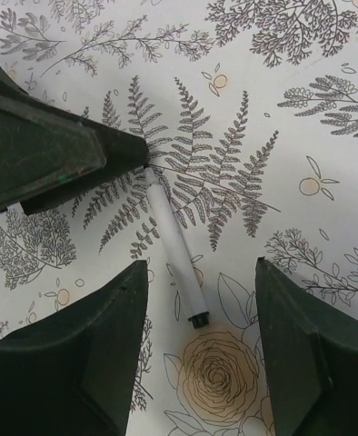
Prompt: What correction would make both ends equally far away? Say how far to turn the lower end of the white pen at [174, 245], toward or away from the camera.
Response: turn it 18° away from the camera

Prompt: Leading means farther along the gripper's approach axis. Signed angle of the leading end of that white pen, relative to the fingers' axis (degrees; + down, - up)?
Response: -20

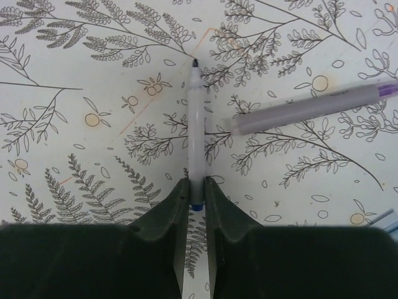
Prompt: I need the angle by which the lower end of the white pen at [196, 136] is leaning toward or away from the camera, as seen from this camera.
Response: 5° away

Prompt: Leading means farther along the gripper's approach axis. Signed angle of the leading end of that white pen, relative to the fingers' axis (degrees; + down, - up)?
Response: -48

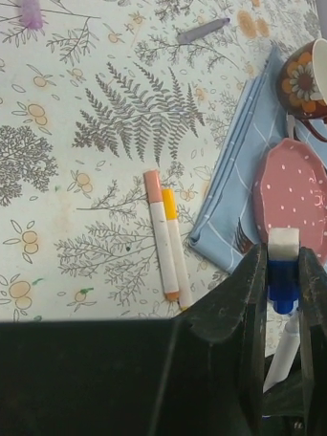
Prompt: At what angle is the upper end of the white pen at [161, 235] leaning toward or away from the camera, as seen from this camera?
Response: 3° toward

